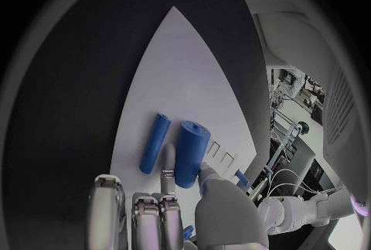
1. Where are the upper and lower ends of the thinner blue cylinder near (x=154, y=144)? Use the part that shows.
(x=165, y=115) and (x=143, y=172)
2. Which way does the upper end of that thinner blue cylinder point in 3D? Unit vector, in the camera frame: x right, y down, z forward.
[0.51, -0.86, -0.06]
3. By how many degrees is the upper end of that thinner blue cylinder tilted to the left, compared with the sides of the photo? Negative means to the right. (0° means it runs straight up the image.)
-21
